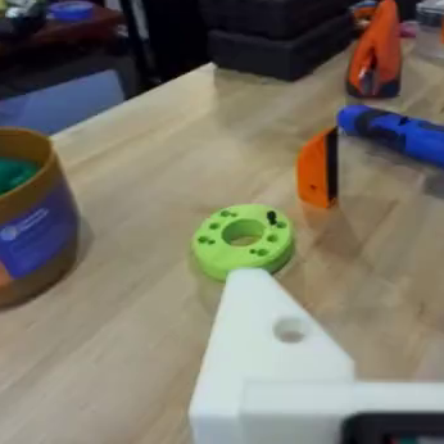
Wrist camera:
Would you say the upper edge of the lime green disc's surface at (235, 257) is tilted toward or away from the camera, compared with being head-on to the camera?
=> away from the camera
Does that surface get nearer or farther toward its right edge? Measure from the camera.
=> nearer
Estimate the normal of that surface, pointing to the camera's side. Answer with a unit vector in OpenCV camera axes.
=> x=-0.17, y=-0.77, z=-0.61
